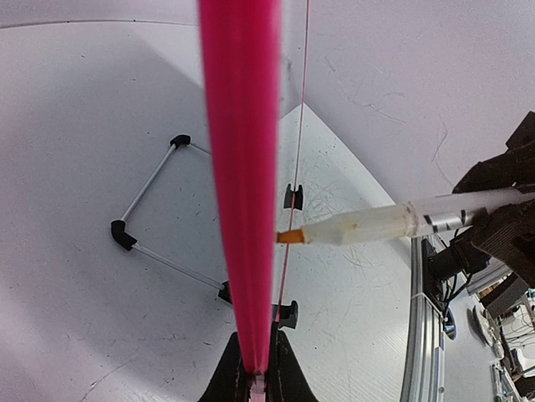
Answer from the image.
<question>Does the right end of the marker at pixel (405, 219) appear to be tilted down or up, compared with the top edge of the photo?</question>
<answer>Up</answer>
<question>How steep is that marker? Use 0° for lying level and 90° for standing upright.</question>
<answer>42°</answer>
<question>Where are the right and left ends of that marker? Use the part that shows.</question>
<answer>(534, 191) and (276, 240)</answer>
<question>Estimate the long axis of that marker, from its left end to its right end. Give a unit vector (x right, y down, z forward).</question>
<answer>[0.99, -0.14, -0.02]</answer>
